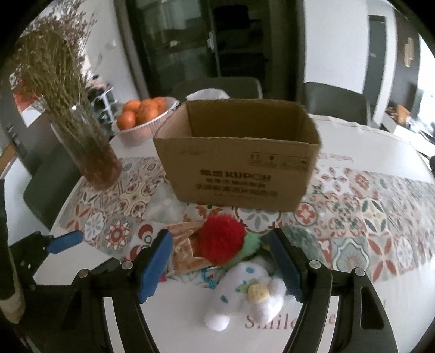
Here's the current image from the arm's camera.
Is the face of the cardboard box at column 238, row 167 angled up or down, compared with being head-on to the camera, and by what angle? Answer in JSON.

{"direction": "down", "degrees": 44}

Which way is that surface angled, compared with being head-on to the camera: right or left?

Left

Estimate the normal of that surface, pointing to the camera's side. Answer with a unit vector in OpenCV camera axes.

x=-0.22, y=0.72, z=-0.66

